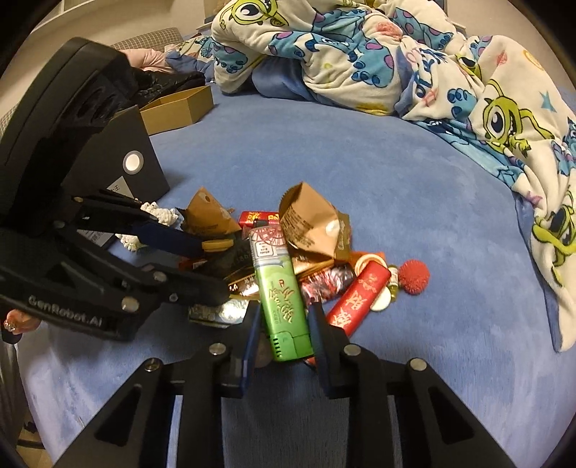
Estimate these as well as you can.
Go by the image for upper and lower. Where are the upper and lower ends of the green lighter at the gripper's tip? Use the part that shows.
(265, 226) and (293, 360)
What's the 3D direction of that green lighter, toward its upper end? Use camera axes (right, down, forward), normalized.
[-0.21, -0.85, 0.48]
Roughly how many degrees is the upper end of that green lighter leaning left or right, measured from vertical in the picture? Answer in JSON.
{"direction": "left", "degrees": 12}
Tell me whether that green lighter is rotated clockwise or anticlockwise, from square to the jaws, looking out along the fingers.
Anticlockwise.
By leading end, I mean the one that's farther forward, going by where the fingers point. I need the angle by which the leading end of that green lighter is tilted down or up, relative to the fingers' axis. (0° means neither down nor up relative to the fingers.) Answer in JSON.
{"direction": "up", "degrees": 49}
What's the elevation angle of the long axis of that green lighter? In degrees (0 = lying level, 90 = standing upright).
14°.
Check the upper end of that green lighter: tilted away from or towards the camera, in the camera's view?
Away.
